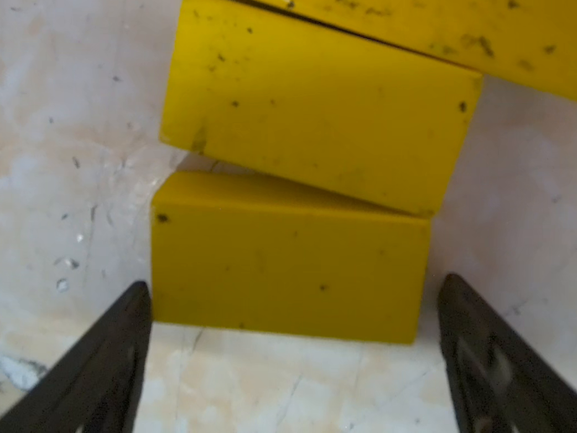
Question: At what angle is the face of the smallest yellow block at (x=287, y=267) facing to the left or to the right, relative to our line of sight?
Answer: To the left by 2 deg

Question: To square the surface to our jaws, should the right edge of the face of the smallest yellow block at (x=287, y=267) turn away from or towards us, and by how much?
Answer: Turn it away from us by 1 deg

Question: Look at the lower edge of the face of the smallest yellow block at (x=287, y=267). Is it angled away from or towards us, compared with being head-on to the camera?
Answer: Away from us

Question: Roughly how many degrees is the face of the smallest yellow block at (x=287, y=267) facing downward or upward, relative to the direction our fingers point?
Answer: Upward by 16 deg

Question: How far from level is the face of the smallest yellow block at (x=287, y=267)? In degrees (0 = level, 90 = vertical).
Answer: 1 deg

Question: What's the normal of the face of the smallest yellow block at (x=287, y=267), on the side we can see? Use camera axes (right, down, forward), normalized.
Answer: (-0.03, 0.46, -0.89)

